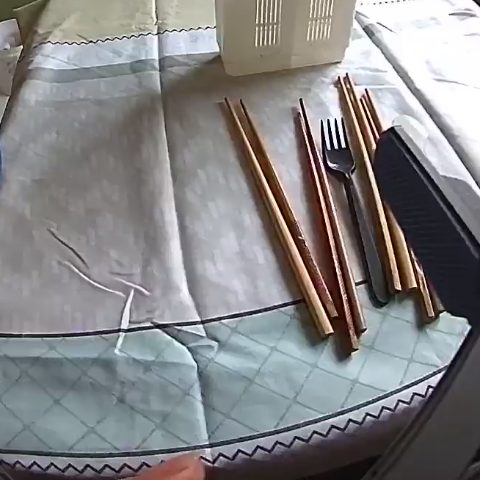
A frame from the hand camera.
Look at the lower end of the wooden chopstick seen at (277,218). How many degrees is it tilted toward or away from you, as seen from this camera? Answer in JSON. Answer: {"direction": "toward", "degrees": 35}
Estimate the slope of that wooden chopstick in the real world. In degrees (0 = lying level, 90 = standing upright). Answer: 0°.
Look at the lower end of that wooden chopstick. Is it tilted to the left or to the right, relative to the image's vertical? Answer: Right.
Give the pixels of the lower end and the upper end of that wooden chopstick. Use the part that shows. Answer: (327,336) and (225,99)
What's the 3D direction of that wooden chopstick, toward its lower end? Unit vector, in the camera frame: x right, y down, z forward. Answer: (0.28, 0.81, -0.51)
